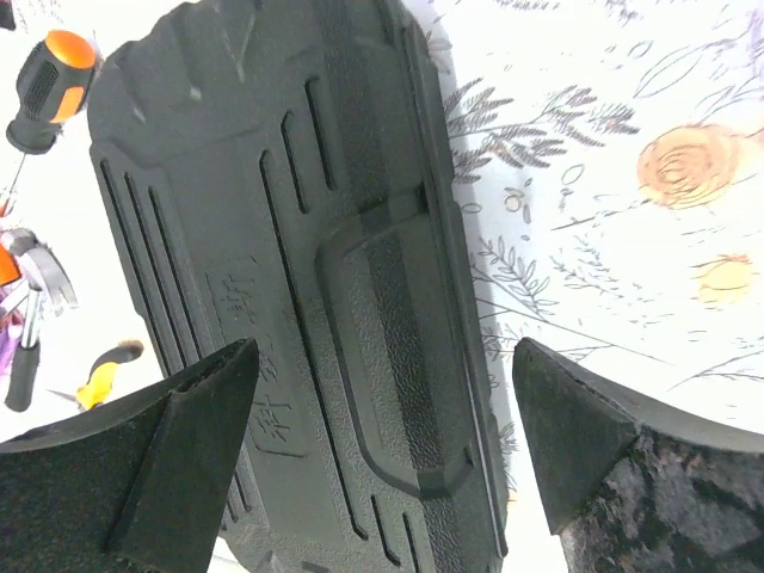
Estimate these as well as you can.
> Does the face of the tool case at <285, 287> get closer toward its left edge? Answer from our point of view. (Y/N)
N
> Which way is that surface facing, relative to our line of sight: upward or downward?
Down
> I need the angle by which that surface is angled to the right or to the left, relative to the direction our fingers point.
32° left
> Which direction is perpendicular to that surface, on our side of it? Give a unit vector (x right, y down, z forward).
x=-0.49, y=0.27, z=-0.83
